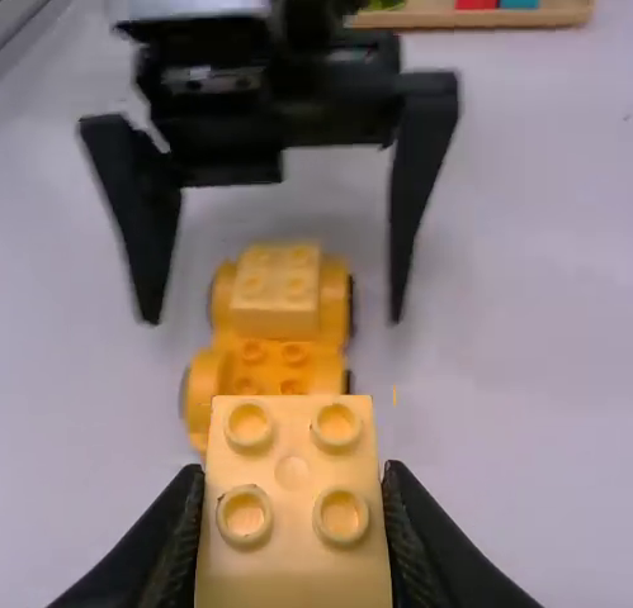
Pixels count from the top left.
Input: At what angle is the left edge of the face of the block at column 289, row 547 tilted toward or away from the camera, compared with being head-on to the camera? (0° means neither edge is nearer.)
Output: 0 deg
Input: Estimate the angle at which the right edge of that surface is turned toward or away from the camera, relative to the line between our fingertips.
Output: Away by 1 deg
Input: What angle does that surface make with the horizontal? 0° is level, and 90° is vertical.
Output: 9 deg
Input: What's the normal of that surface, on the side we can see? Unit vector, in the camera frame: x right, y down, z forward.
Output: [0.04, -0.51, -0.86]
